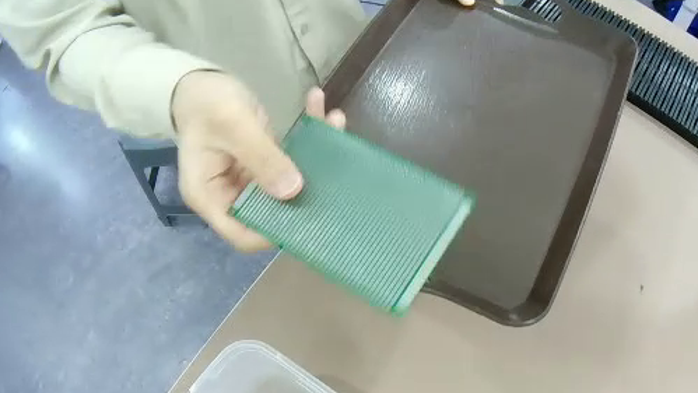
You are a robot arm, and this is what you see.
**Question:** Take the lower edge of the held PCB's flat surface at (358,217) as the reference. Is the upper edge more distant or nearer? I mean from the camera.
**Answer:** more distant

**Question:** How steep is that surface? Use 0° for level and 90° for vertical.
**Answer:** 6 deg

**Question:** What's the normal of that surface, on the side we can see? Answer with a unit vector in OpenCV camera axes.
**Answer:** (-0.13, -0.38, -0.91)

